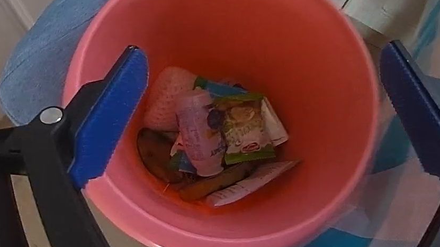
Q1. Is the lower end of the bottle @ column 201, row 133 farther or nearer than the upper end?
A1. farther

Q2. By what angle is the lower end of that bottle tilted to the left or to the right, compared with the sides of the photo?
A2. to the right by 14 degrees

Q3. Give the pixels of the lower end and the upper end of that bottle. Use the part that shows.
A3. column 212, row 175 and column 191, row 89

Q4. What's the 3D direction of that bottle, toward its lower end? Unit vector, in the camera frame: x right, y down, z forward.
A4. (0.19, 0.94, 0.30)

